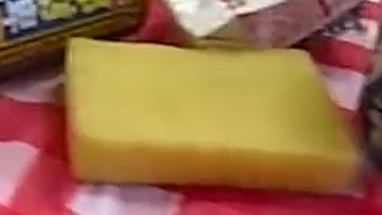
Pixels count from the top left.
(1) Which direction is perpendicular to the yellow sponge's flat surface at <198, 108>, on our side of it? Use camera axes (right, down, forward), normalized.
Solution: [0.18, -0.74, -0.64]
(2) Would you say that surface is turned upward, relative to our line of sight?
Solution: yes
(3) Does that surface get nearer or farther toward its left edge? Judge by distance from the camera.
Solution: nearer
